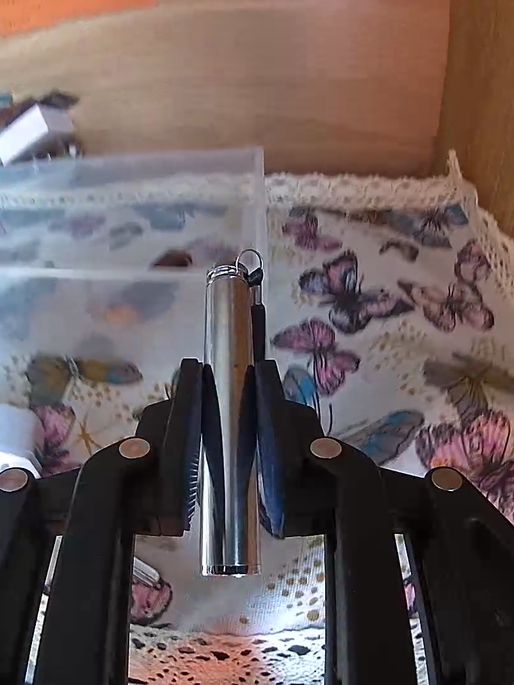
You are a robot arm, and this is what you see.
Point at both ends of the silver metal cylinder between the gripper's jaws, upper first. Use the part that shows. (x=227, y=265) and (x=230, y=576)
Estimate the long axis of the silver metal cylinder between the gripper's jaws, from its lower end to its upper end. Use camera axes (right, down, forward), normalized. [-0.05, -0.86, 0.50]
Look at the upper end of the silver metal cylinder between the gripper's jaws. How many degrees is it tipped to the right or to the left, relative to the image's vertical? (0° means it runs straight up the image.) 0°
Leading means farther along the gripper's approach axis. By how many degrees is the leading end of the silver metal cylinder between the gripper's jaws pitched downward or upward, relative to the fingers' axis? 36° upward
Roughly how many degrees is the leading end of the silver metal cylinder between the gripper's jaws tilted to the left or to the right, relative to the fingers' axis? 0°
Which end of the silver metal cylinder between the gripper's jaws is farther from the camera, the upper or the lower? the upper end
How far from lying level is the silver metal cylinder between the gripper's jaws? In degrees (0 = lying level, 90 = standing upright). 11°
